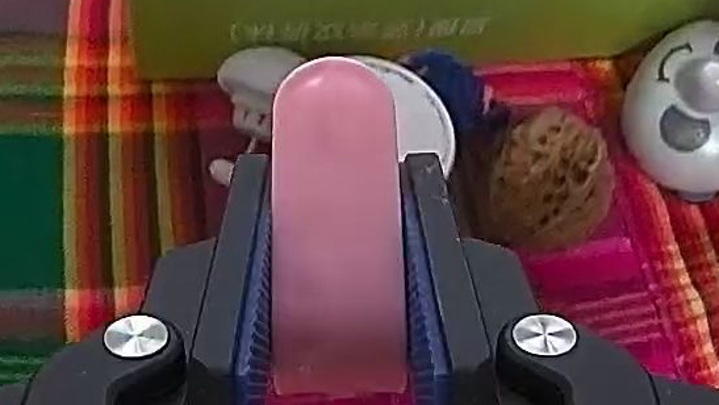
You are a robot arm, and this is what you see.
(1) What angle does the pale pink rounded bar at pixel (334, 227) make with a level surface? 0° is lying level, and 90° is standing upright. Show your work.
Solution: Ends: lower (341, 395); upper (327, 58)
Axis, upper to lower (right, down, forward): [0.05, 0.99, -0.14]
Up: [0.16, -0.42, -0.89]
Result: 17°
